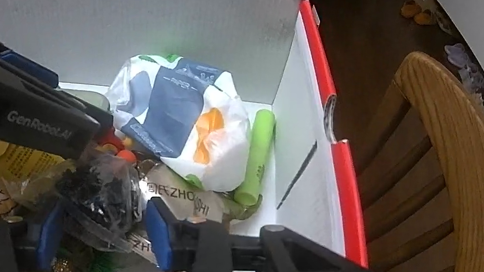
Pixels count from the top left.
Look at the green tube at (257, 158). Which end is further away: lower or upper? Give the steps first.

Ends: upper (267, 109); lower (245, 206)
Axis, lower to upper (right, down, forward): (0.19, -0.70, 0.69)
Result: The upper end

